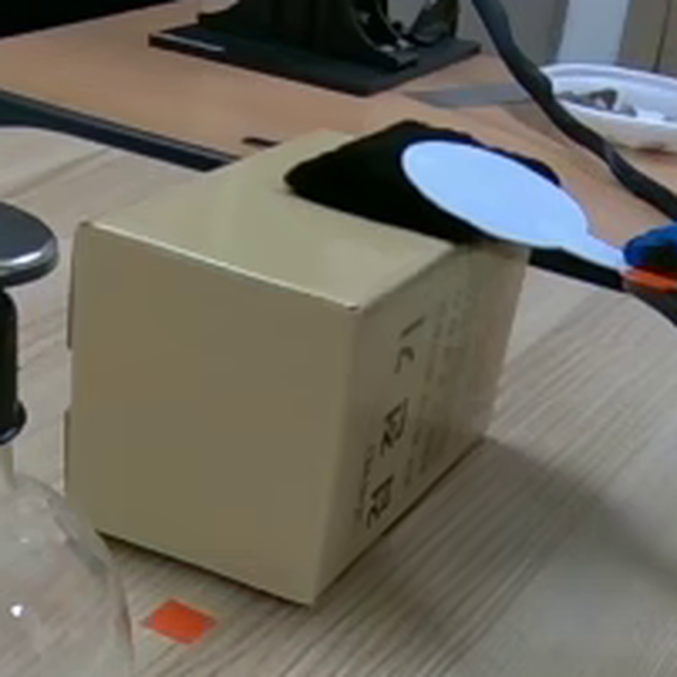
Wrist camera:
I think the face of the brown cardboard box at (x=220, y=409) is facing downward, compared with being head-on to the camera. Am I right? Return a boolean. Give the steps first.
Normal (right, down, forward): (-0.42, 0.28, -0.87)
Result: true

